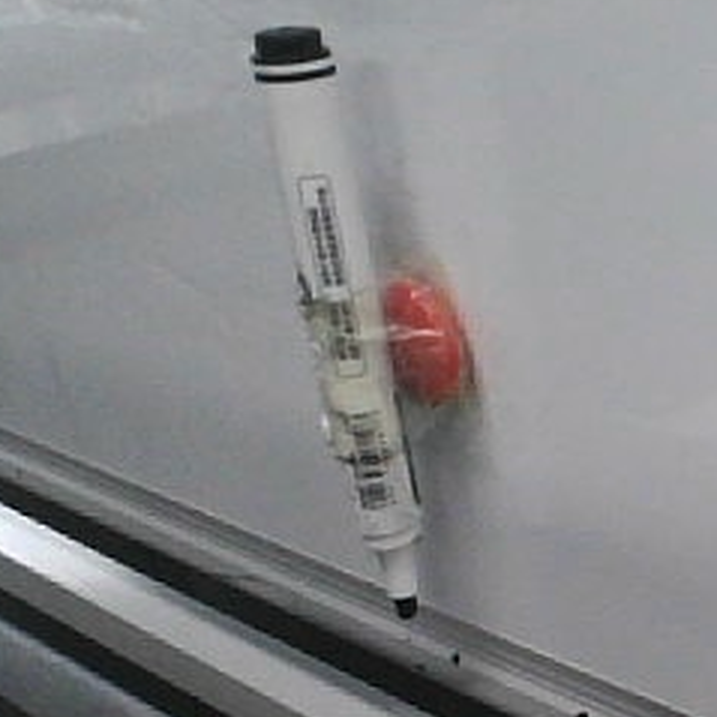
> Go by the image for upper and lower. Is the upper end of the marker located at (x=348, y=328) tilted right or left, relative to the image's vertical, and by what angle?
Left by 12°
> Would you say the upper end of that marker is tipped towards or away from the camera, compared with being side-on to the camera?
Towards the camera
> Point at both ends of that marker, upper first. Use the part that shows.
(x=284, y=27) and (x=407, y=617)
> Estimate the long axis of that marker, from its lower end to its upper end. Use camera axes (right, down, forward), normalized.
(-0.17, -0.91, -0.37)
